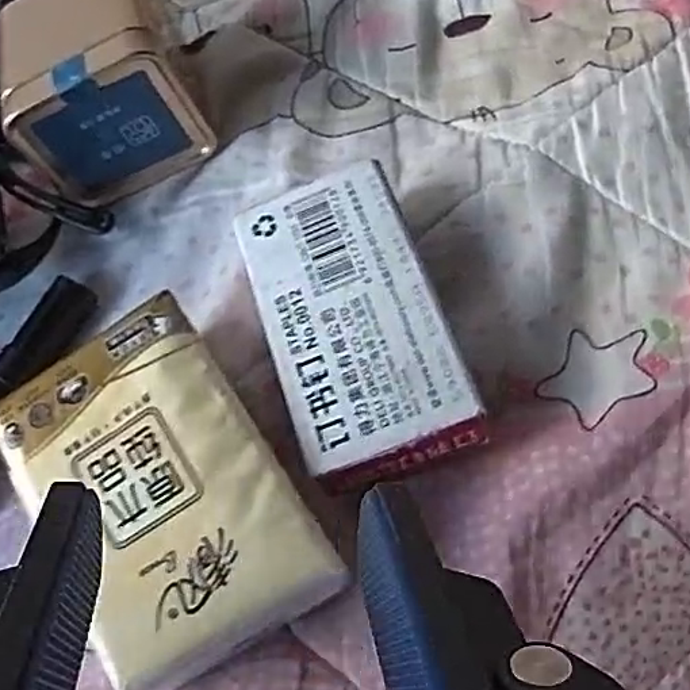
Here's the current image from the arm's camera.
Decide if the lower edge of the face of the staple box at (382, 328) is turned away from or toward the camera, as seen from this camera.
Toward.
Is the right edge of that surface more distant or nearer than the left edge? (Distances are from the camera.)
Nearer.
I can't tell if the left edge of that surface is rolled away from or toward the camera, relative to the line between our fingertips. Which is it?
Away.
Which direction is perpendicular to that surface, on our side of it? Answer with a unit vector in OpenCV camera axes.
x=-0.24, y=-0.38, z=-0.89
